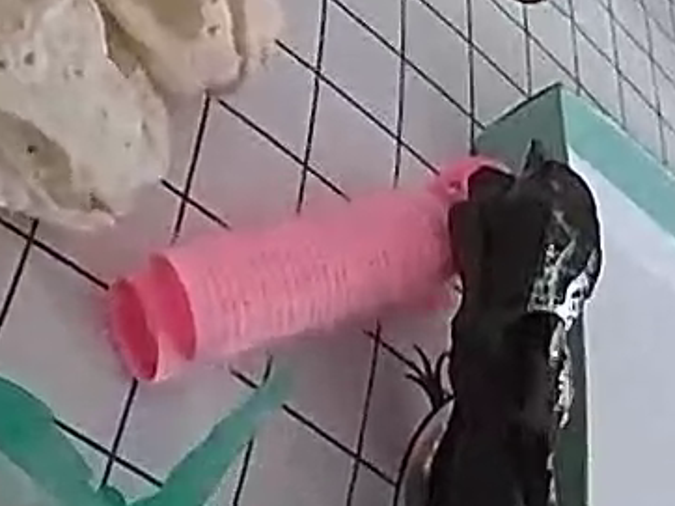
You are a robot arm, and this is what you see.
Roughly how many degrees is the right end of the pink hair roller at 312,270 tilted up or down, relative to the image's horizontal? up by 20 degrees
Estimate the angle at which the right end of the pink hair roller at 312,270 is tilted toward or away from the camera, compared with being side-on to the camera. away by 49 degrees
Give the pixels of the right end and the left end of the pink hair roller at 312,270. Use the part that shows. 507,196 and 112,338
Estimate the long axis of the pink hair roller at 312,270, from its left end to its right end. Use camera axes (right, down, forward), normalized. [0.64, -0.21, 0.74]
